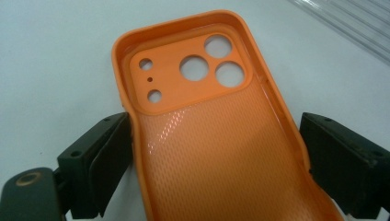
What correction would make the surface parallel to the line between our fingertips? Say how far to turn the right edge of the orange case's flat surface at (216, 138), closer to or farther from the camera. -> Turn it farther from the camera by 1 degree
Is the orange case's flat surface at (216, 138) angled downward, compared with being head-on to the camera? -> No
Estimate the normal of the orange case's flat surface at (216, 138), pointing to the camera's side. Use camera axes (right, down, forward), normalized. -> x=-0.01, y=-0.33, z=-0.94
